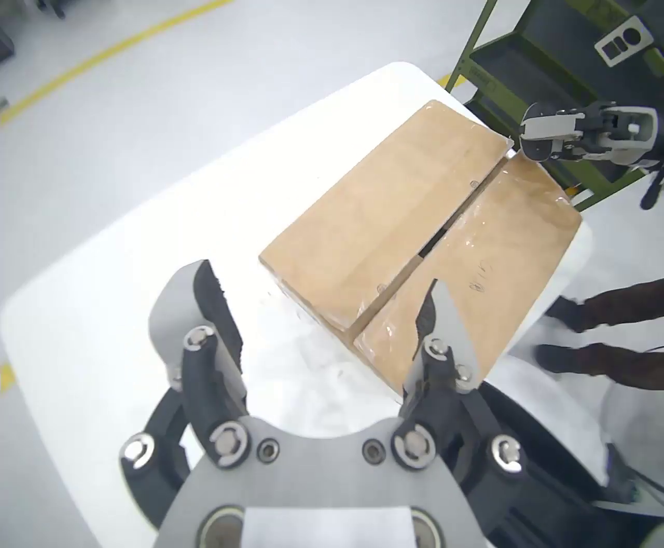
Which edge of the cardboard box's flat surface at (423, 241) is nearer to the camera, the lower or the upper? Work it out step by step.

Normal (right, down, forward): (0.06, -0.29, -0.96)
Result: lower

